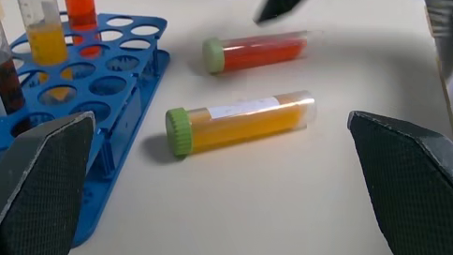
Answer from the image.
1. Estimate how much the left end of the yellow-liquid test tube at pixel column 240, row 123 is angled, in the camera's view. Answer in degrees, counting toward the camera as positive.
25
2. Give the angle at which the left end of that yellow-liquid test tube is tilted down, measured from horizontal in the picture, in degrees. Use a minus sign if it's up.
12
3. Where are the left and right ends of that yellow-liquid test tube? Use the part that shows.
column 167, row 138 and column 316, row 107
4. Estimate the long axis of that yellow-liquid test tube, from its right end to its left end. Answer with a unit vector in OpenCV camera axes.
[-0.91, 0.20, -0.37]
